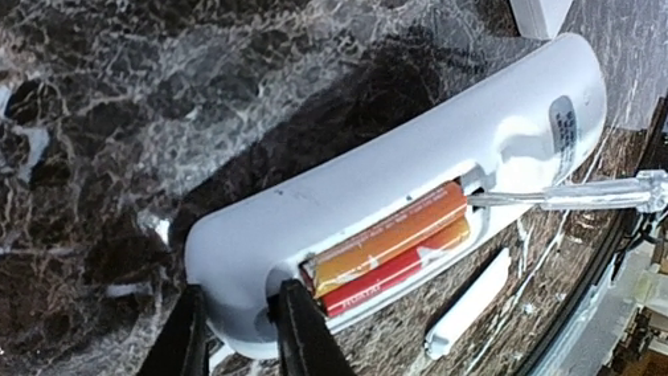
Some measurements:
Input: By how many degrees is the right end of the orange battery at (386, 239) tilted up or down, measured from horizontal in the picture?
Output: 30° up
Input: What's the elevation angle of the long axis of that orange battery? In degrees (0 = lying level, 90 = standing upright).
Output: 13°
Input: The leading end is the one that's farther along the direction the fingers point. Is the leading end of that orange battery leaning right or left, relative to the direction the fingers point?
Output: right
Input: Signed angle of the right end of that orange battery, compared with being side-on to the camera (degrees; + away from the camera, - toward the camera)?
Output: 19
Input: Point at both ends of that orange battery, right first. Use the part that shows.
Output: (463, 192) and (307, 282)
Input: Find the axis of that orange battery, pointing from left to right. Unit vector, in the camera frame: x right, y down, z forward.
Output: x=0.86, y=-0.43, z=0.26
